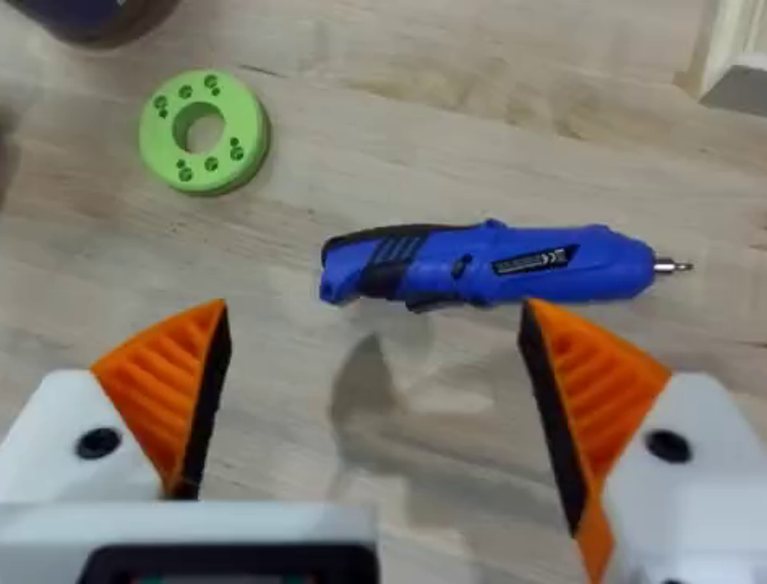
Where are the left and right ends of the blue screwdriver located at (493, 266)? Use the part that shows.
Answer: (319, 267) and (691, 264)
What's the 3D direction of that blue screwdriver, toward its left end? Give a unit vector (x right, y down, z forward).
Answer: x=-0.99, y=0.00, z=0.13
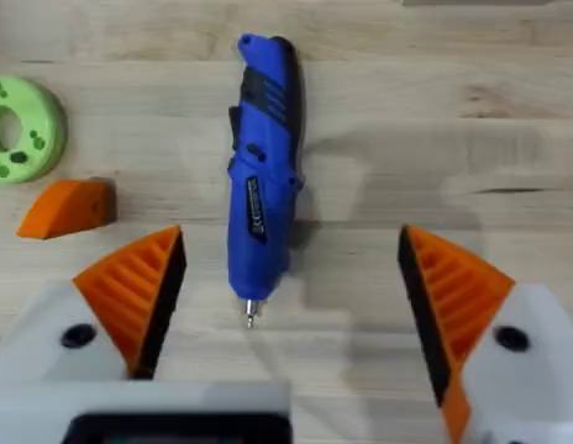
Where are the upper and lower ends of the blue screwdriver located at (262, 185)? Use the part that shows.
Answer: (275, 37) and (249, 327)
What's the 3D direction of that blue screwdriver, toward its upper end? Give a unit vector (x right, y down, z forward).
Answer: x=0.09, y=-1.00, z=-0.04
